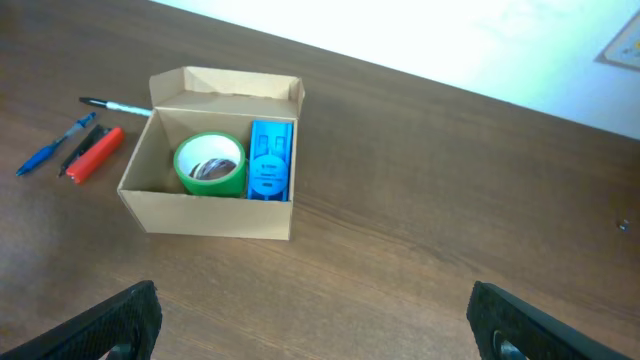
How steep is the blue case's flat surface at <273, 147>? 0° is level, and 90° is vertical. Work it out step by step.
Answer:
Normal (right, down, forward): [0.10, -0.22, -0.97]
Up: [0.12, -0.58, -0.80]
Result: 23 deg.
